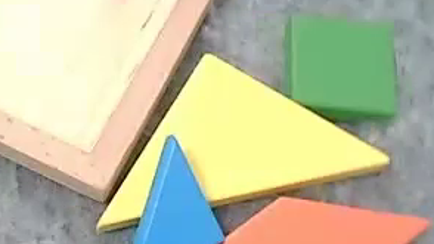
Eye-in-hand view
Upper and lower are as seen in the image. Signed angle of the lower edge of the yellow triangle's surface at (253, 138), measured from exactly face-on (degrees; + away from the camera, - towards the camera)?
-28
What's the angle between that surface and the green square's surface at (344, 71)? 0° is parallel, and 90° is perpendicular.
1 deg
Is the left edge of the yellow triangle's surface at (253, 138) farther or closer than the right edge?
closer
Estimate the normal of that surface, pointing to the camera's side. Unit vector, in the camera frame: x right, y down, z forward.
(0.19, -0.47, -0.86)
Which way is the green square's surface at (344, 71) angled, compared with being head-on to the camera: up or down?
up
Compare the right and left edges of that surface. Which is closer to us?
the left edge
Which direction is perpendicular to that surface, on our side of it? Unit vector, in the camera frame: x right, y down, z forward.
(0.17, -0.48, -0.86)
